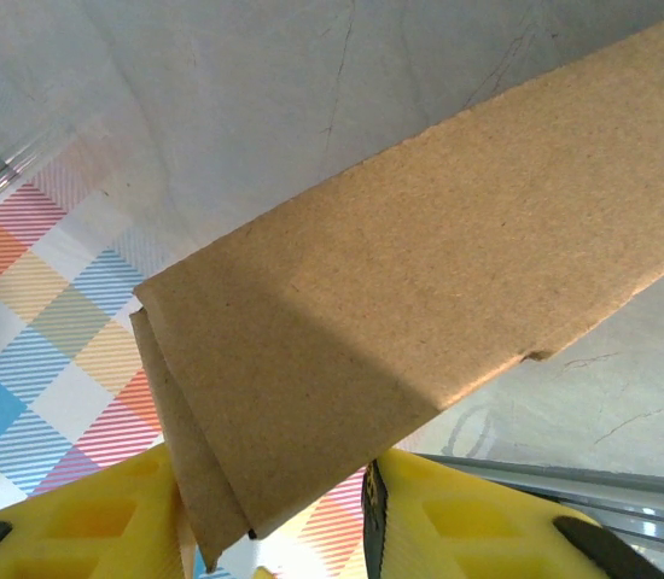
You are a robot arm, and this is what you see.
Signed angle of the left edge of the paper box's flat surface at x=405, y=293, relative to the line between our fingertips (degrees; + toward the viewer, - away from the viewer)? -4
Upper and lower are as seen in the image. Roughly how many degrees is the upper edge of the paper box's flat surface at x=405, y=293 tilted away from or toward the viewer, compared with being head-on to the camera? 29° away
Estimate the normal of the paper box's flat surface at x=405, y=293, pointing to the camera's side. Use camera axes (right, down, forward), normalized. x=0.02, y=-0.49, z=-0.87
